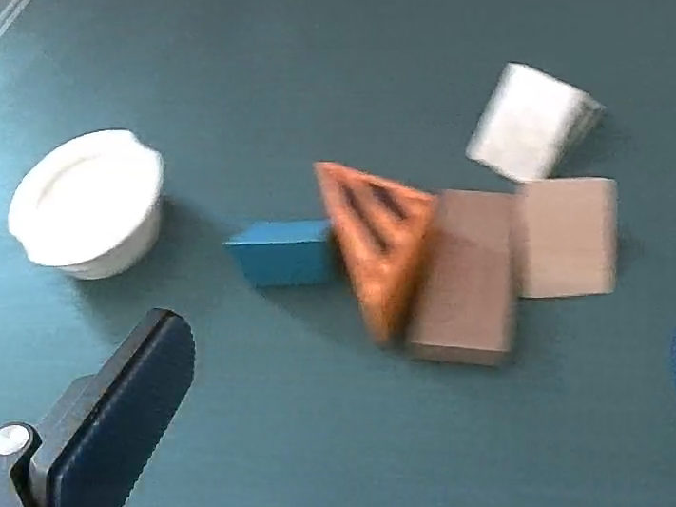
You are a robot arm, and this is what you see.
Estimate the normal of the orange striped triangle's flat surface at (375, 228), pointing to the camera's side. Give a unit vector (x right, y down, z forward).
(-0.15, -0.54, -0.83)
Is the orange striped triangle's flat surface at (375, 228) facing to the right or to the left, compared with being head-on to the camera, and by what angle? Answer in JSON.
{"direction": "left", "degrees": 7}
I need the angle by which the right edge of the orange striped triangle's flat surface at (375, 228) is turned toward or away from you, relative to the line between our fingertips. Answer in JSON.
{"direction": "toward", "degrees": 2}
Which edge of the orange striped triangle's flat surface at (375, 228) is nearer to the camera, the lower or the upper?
the lower edge
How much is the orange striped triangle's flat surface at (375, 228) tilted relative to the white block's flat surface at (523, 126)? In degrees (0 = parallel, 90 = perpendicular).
45 degrees
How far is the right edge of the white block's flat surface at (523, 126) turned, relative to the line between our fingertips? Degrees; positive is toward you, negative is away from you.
27
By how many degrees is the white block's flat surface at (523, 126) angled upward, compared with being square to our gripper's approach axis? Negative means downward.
19
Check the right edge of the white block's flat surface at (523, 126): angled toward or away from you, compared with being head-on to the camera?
toward
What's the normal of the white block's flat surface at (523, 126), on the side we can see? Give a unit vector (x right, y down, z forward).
(-0.58, 0.10, -0.81)
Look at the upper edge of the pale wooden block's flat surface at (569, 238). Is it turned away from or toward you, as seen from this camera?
toward
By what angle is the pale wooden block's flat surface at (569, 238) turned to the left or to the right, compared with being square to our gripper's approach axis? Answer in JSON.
{"direction": "none", "degrees": 0}
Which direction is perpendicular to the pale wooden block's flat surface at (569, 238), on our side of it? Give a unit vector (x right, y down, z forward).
(-0.15, 0.16, -0.97)
